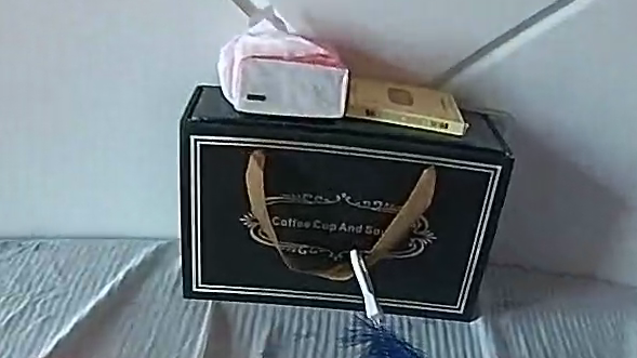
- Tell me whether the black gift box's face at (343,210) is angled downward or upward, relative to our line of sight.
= Downward.
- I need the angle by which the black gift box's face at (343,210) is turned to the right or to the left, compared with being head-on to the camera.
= To the right by 2°.
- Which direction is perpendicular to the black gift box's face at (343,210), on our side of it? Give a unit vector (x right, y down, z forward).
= [0.01, 0.42, -0.91]
